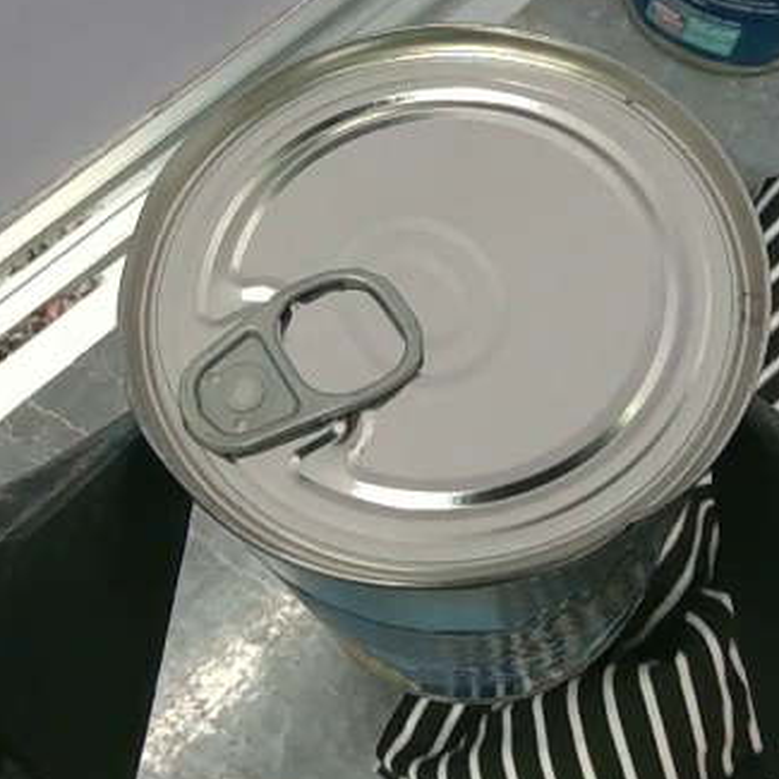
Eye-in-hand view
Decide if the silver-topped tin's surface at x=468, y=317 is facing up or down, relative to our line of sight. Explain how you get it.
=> Normal (right, down, forward): (-0.12, -0.31, -0.94)
Result: up
